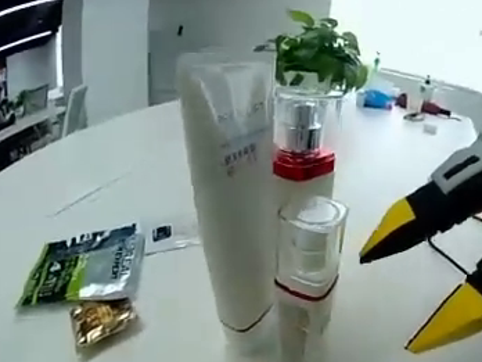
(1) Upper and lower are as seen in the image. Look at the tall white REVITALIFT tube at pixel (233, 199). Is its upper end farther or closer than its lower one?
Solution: closer
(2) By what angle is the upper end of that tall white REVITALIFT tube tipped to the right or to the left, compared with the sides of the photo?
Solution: 5 degrees left
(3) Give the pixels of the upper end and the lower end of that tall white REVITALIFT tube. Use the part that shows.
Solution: (227, 49) and (253, 348)
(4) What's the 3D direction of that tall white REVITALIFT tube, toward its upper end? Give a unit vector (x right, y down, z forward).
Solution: x=-0.07, y=-0.92, z=-0.39
